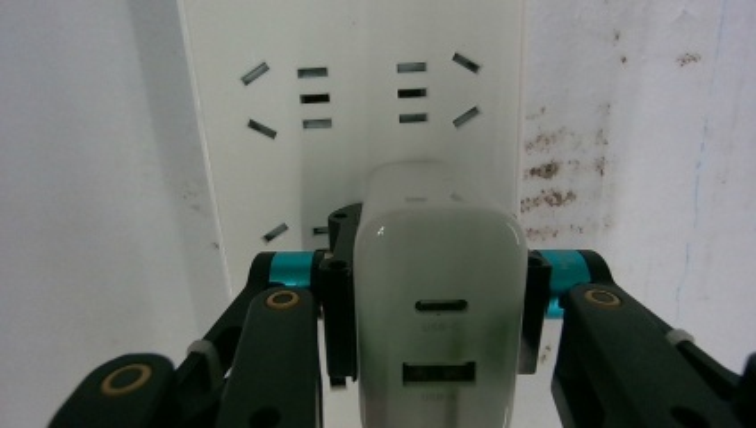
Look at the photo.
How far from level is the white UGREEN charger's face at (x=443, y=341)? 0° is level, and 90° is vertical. 3°
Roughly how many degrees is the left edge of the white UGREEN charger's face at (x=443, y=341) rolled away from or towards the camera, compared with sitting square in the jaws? Towards the camera by 1°
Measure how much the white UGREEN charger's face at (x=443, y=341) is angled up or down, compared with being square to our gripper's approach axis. Up by 3°
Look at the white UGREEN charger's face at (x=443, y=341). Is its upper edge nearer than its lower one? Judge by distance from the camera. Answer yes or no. Yes
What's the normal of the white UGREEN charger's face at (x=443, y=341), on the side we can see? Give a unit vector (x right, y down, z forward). x=0.02, y=0.27, z=-0.96
